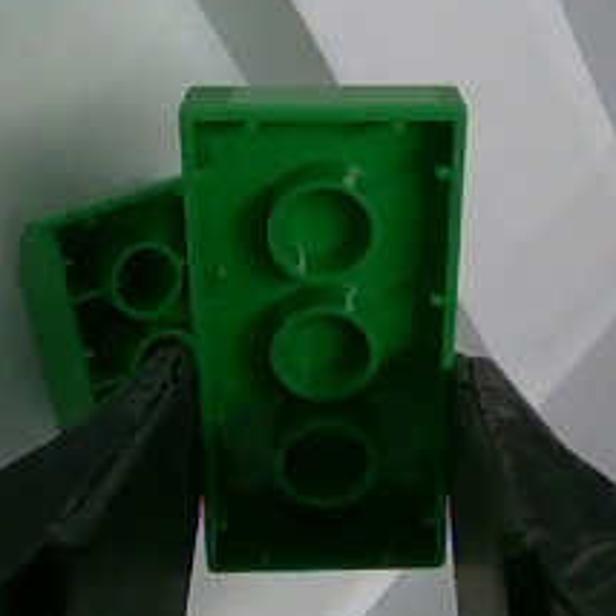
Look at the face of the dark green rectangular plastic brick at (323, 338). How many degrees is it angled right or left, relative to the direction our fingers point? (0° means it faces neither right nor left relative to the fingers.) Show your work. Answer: Normal (right, down, forward): x=0.04, y=0.39, z=-0.92
Fingers: x=0.04, y=-0.80, z=0.59
Result: 6° right
